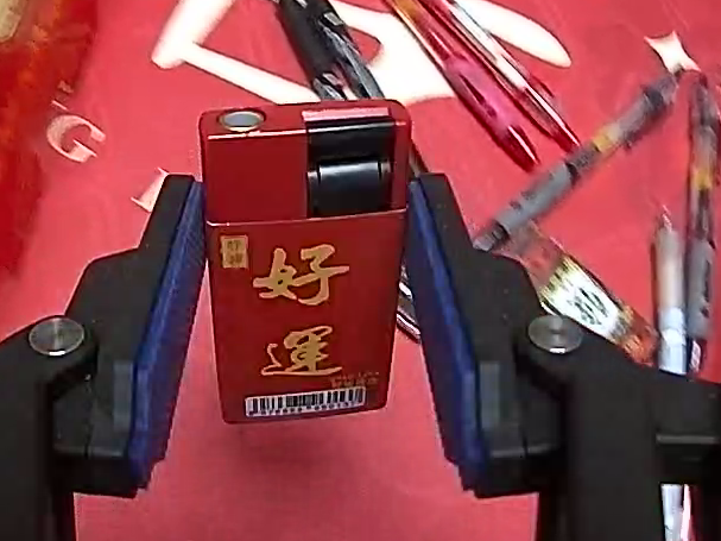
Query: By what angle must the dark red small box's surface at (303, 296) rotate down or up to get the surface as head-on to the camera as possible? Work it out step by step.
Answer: Normal (right, down, forward): [0.20, 0.62, -0.76]
Result: turn it up by 41°
